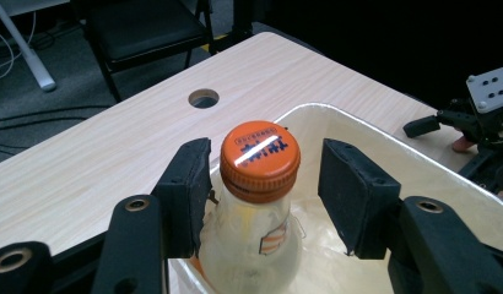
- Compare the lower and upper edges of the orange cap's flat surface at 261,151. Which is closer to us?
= Lower
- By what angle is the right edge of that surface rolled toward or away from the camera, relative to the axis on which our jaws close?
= 0 deg
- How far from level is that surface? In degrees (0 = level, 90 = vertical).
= 7 deg
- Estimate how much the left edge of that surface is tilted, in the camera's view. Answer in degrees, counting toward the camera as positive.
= 4
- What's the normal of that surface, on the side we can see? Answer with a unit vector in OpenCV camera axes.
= (0.02, -0.73, -0.69)
